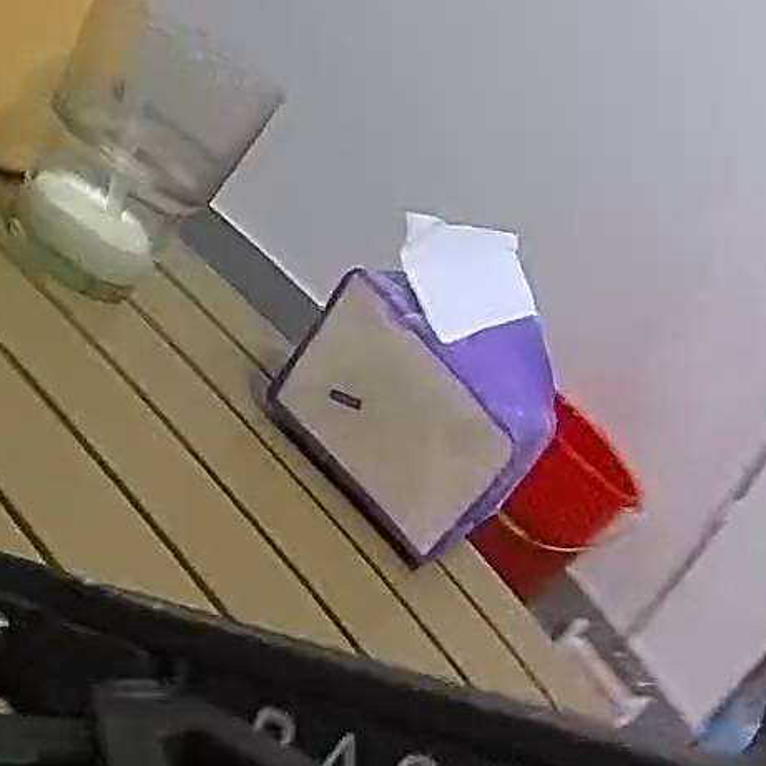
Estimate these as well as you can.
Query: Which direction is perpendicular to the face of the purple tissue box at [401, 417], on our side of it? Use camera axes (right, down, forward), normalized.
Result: [-0.29, 0.08, -0.95]
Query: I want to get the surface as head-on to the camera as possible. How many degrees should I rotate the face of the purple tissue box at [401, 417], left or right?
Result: turn it 16° right
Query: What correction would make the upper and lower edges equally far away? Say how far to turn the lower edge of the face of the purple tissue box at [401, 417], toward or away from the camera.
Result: turn it 6° toward the camera
